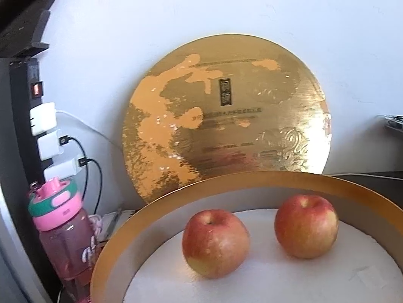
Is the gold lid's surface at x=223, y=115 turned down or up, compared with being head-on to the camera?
up
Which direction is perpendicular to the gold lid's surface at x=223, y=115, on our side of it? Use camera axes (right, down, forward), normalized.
[-0.02, -0.08, -1.00]
